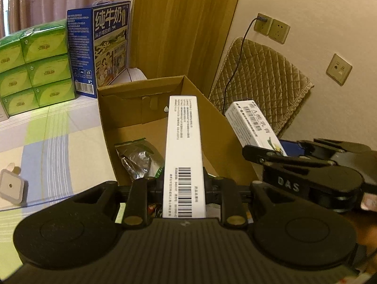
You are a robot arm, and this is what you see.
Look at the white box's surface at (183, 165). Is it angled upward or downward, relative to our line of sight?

upward

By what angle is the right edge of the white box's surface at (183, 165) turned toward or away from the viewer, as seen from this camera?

away from the viewer by 1 degree

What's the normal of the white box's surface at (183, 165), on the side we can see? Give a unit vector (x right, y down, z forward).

[0.04, -0.59, -0.81]

